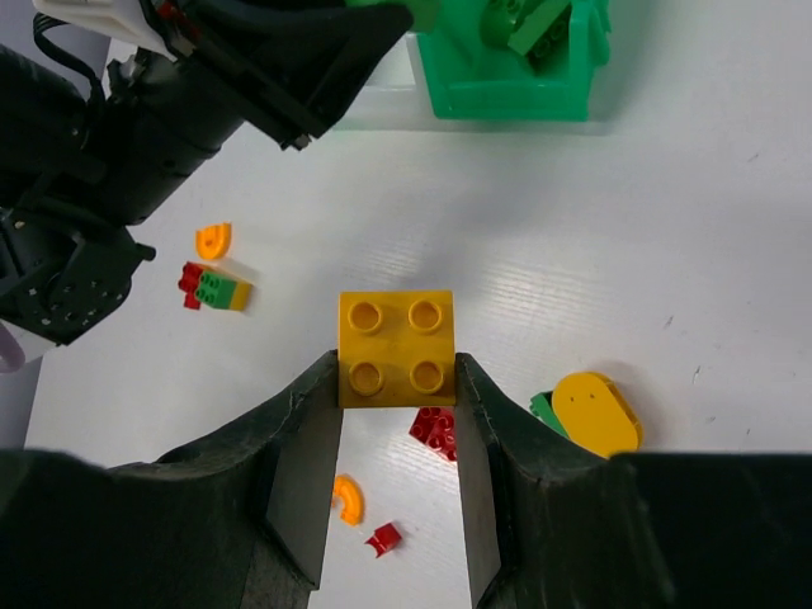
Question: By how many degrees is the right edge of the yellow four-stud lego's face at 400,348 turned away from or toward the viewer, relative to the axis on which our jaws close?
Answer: 3° away

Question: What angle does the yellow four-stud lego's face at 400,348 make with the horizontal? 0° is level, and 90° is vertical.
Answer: 32°

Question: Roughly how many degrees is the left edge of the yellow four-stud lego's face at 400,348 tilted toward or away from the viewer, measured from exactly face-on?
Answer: 0°

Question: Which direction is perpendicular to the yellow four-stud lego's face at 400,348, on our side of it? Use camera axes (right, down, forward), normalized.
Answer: (0.01, -0.12, -0.99)

